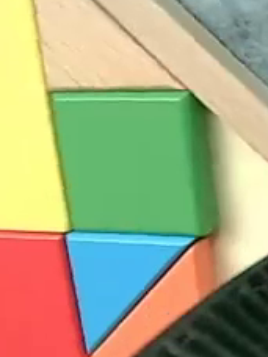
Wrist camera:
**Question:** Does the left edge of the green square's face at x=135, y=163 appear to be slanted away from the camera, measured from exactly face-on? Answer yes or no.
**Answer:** yes

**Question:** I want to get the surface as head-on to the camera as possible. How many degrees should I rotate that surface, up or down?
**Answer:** turn it 19° up

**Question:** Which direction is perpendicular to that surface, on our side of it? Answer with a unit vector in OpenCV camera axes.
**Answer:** [-0.50, 0.30, -0.81]

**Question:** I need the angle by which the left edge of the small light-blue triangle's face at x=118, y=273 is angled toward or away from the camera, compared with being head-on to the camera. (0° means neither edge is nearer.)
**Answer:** 34° away

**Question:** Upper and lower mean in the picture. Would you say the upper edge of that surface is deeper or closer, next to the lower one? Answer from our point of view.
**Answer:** closer

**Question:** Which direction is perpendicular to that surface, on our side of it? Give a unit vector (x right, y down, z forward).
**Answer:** [-0.50, 0.32, -0.80]

